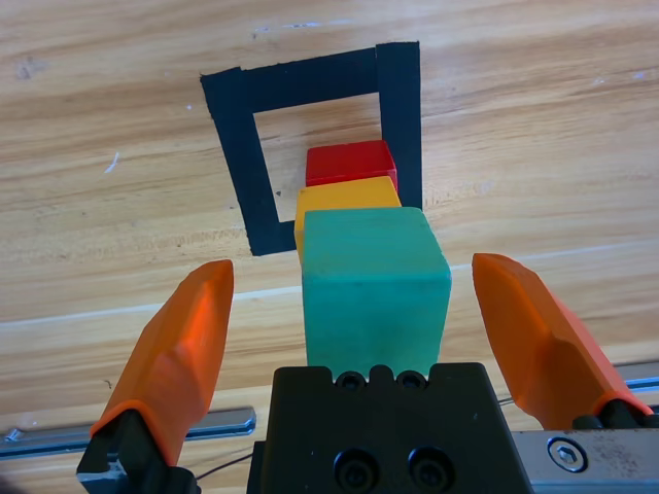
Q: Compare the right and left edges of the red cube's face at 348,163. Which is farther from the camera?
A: Left
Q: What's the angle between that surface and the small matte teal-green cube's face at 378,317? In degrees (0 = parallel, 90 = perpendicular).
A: 81°
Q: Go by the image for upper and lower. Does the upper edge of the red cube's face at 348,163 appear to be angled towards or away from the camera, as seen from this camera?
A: Away
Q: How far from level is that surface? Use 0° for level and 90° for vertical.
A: 89°
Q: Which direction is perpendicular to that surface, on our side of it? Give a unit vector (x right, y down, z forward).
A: (-0.12, -0.82, -0.55)
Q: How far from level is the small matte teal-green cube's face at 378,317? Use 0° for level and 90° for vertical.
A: 8°
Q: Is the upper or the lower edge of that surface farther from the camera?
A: Lower
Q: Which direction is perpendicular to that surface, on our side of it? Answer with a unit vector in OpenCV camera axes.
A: (0.04, 0.41, -0.91)
